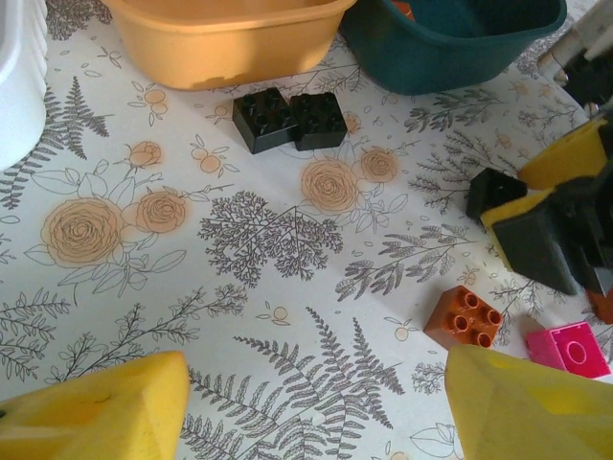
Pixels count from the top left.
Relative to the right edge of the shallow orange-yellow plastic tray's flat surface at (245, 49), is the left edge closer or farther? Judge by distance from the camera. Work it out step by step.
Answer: Normal (right, down, forward): [0.33, 0.94, -0.13]
Result: Closer
